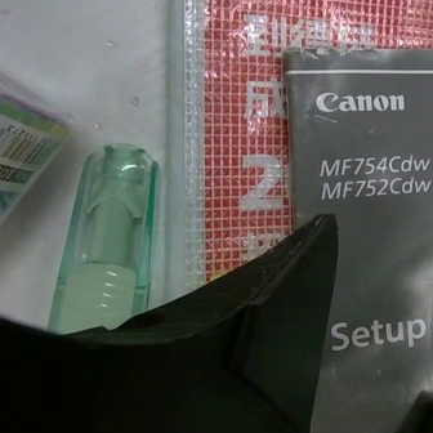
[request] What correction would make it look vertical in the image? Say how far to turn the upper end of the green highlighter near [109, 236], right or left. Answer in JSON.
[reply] {"turn": "left", "degrees": 9}
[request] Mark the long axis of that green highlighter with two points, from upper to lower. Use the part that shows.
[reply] [123, 144] and [94, 333]
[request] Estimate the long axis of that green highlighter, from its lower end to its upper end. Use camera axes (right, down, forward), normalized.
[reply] x=0.11, y=-0.99, z=0.01
